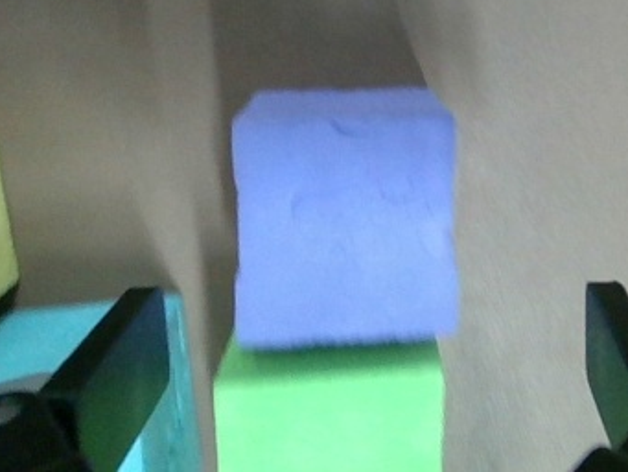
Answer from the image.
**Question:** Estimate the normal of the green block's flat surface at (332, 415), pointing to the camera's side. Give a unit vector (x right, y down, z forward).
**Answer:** [-0.03, 0.31, -0.95]

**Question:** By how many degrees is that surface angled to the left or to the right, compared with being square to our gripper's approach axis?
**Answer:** 6 deg right

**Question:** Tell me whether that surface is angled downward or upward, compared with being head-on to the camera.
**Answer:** down

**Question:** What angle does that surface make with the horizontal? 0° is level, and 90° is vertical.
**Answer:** 1 deg

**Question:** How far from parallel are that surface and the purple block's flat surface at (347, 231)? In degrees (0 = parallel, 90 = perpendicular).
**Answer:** 2 deg

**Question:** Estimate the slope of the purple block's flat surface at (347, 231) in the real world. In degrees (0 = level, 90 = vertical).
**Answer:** 2 deg

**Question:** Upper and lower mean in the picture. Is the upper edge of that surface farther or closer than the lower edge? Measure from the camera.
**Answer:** closer

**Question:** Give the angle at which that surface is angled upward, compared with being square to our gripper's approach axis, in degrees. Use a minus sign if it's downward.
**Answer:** 4

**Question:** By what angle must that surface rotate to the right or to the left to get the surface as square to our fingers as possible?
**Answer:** turn it 8 deg left

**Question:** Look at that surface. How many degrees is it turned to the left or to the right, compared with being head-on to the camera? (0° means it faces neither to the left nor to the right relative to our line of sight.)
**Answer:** 3 deg right

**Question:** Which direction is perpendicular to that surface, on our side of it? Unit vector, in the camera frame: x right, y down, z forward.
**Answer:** [0.00, 0.32, -0.95]

